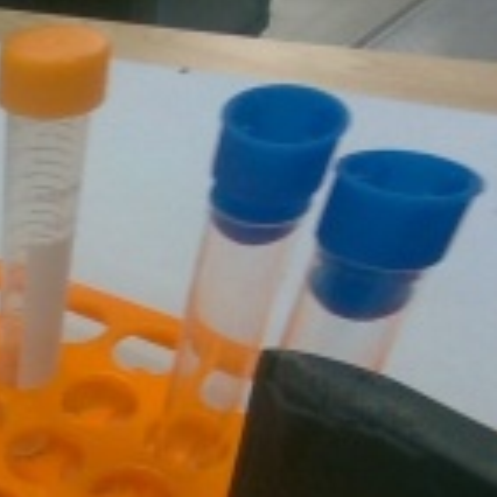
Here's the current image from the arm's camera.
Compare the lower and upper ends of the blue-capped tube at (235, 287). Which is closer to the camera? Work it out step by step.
Ends: lower (180, 469); upper (295, 85)
Axis, upper to lower (right, down, forward): [-0.16, 0.71, 0.68]
Result: Upper
